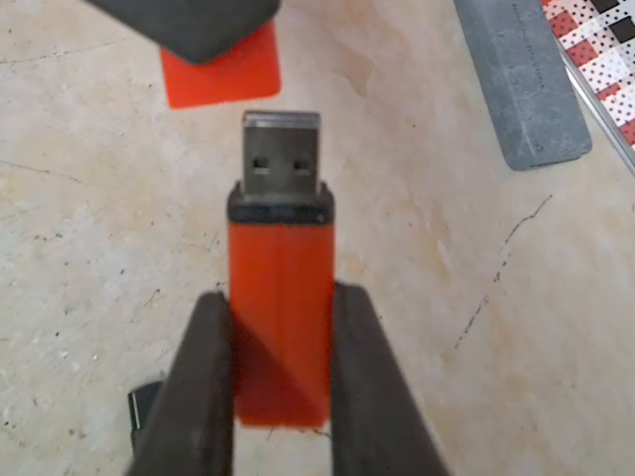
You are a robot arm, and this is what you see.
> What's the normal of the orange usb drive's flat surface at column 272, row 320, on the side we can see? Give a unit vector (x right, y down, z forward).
(0.07, 0.51, -0.86)
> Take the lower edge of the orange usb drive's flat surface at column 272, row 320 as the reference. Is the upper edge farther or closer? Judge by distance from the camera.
closer
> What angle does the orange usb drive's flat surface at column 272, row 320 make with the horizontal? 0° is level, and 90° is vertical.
45°
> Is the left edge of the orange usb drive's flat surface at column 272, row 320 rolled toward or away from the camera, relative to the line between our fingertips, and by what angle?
toward by 1°
